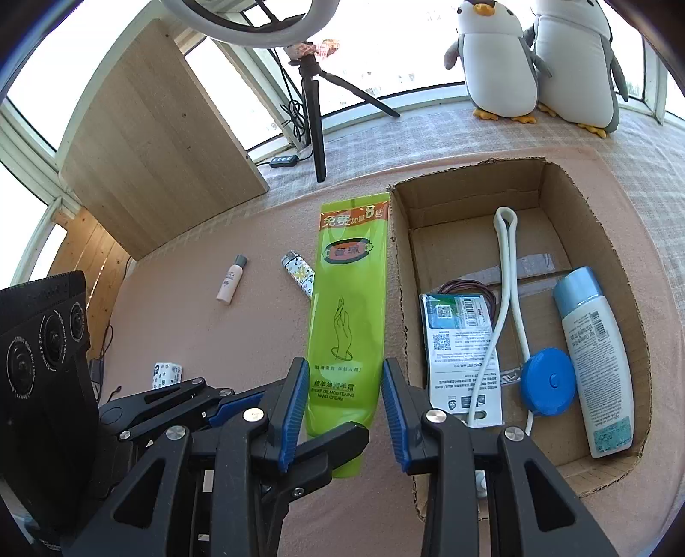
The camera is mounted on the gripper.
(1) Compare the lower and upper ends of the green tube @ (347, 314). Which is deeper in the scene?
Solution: Upper.
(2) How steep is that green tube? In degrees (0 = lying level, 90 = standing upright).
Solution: 11 degrees.
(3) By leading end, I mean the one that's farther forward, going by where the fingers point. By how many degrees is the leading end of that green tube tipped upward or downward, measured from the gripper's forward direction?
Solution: 61 degrees up.
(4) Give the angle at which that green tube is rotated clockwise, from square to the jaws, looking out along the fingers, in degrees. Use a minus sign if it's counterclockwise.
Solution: 3
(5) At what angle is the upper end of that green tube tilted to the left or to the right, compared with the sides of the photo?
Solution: 2 degrees right.
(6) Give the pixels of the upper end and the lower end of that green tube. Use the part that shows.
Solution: (352, 190) and (342, 438)
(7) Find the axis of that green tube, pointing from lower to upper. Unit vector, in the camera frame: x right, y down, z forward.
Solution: (0.04, -0.95, 0.31)
